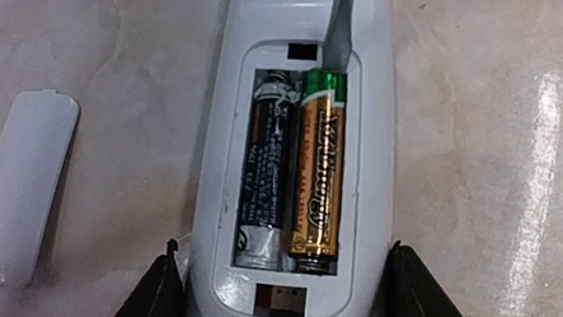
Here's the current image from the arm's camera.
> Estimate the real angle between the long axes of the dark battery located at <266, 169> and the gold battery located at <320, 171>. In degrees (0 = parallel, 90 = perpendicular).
1°.
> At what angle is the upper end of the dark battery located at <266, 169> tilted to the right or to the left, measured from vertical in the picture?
5° right.
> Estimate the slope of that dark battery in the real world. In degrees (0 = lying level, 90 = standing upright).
0°.
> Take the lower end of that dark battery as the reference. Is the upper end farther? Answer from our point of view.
Yes.
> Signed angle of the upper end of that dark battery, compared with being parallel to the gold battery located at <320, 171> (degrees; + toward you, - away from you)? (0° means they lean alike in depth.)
-1
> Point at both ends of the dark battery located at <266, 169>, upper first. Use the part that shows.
<276, 70> and <257, 268>
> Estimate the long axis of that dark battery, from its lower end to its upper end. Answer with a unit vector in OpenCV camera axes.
[0.08, -0.97, 0.25]
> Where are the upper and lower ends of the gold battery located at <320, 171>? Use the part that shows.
<327, 71> and <311, 271>
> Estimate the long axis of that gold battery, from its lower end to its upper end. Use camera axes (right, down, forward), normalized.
[0.10, -0.97, 0.23]
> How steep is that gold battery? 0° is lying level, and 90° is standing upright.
1°.
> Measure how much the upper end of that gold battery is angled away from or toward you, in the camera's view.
13° away.
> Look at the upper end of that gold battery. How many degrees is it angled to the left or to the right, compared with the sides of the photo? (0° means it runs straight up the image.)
4° right.
